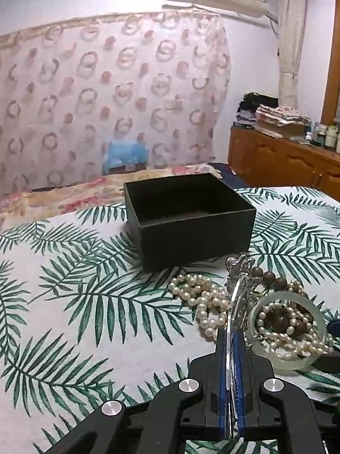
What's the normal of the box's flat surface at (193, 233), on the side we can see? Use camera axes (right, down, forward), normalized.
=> (0.29, 0.51, -0.81)
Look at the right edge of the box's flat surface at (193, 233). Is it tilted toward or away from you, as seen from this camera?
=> Away from me.
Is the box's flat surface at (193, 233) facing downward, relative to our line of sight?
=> Yes.
